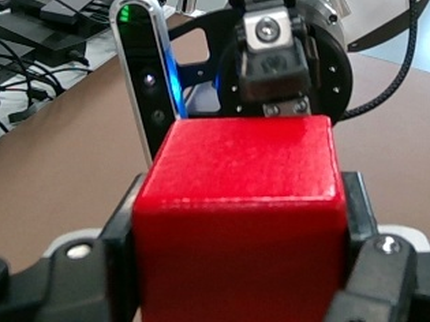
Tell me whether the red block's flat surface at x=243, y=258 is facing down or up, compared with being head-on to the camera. down
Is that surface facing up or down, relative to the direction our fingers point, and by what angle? 3° down
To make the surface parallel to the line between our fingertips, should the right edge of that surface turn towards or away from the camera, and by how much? turn it 1° away from the camera
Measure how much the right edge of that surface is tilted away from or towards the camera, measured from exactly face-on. 5° towards
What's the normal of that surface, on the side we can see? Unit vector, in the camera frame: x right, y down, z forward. x=-0.13, y=0.42, z=-0.90
